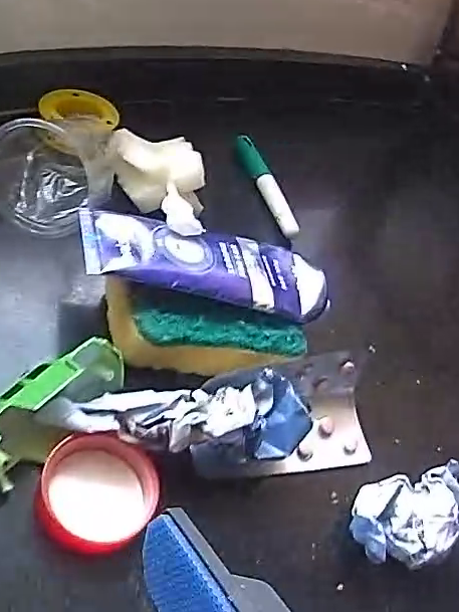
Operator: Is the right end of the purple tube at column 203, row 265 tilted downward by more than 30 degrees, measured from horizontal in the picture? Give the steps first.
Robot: Ends: right column 329, row 297; left column 75, row 238
Result: nope
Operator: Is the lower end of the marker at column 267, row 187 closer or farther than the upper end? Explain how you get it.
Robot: Ends: lower column 295, row 237; upper column 238, row 137
Axis, upper to lower (right, down, forward): [0.31, 0.78, -0.55]
Result: closer
